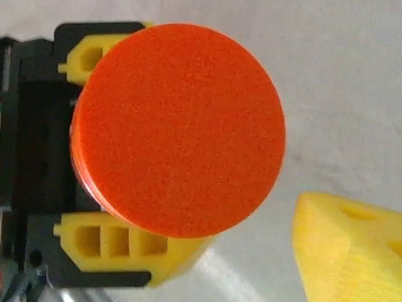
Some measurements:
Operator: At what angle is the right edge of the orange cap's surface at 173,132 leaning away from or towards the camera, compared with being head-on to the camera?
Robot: 8 degrees away.
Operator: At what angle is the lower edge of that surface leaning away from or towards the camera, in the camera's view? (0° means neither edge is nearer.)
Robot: 3 degrees towards.
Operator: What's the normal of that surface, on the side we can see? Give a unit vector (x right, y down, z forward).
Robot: [0.20, -0.01, -0.98]
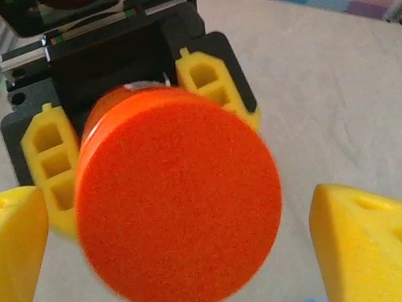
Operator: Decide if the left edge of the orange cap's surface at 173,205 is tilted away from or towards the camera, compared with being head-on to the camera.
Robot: Towards.
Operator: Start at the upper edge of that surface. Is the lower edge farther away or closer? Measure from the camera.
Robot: Farther away.
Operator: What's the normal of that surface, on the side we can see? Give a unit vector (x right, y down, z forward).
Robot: [0.21, 0.20, -0.96]
